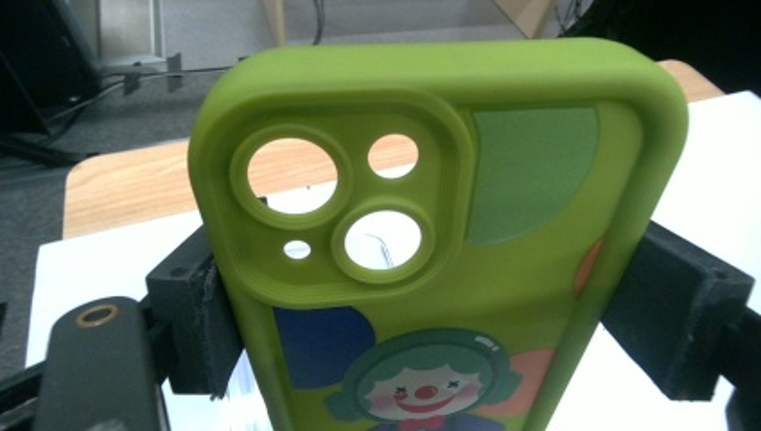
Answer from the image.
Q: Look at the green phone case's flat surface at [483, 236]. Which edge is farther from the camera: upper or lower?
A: Lower
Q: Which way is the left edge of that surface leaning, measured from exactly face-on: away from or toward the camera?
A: Toward
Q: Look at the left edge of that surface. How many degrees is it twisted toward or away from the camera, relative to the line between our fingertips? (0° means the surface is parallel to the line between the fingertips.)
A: Toward by 4 deg
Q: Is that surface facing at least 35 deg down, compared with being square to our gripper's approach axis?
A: No
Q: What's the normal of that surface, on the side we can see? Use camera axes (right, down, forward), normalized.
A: [0.08, 0.52, -0.85]
